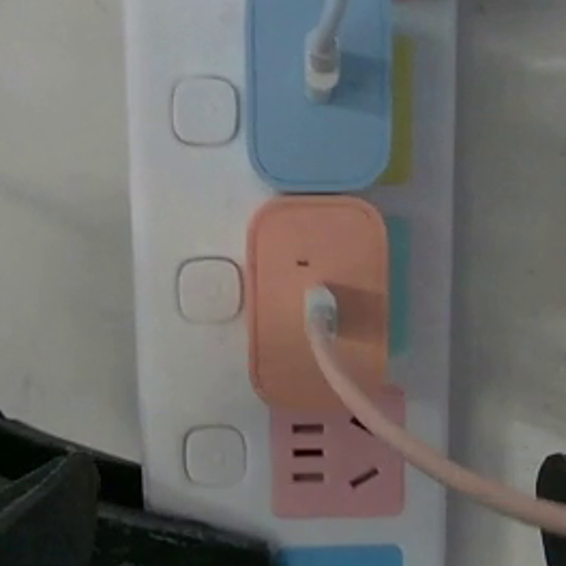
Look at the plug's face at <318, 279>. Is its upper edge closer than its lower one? yes
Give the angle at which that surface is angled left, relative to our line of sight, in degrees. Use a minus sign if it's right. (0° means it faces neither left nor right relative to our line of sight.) 4
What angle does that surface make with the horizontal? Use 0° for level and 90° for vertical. 38 degrees
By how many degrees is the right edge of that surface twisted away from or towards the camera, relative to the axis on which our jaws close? towards by 3 degrees
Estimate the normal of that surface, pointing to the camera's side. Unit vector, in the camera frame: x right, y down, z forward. [-0.11, 0.15, -0.98]
